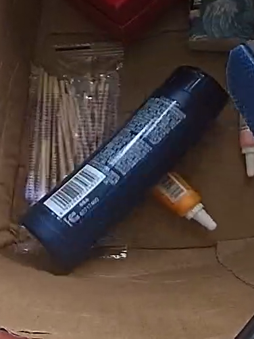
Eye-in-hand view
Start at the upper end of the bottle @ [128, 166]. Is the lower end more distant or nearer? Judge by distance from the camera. Nearer
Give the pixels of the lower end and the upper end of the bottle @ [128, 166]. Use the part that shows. [40, 249] and [207, 74]
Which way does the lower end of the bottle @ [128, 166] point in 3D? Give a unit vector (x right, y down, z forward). [-0.65, 0.73, -0.20]
